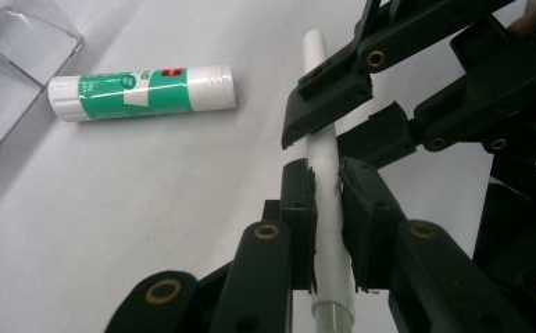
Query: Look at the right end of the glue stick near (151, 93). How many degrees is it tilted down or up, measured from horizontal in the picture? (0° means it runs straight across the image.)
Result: 5 degrees up
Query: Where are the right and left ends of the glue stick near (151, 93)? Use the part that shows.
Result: (233, 86) and (50, 101)
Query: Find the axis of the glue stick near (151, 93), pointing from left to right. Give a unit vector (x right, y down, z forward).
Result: (0.99, -0.12, 0.06)
